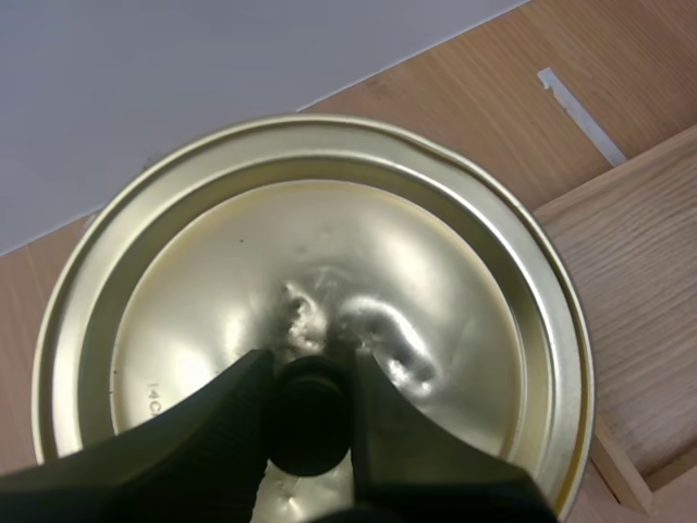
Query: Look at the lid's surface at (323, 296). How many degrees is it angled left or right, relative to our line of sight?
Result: left by 3°
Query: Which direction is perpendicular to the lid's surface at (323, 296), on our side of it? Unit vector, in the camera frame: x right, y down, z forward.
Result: x=0.00, y=-0.06, z=-1.00
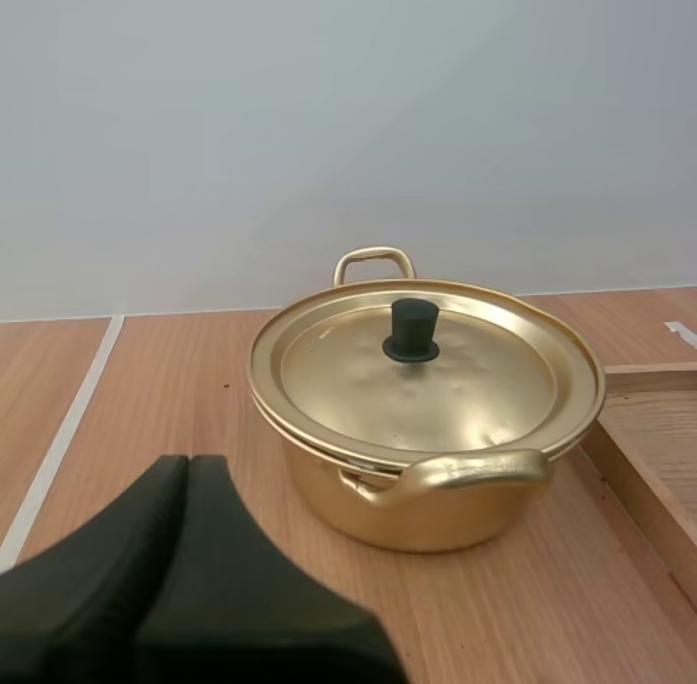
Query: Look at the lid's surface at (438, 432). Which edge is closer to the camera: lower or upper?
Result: lower
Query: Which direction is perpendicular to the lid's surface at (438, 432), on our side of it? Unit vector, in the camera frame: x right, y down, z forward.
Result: x=0.01, y=-0.85, z=-0.53
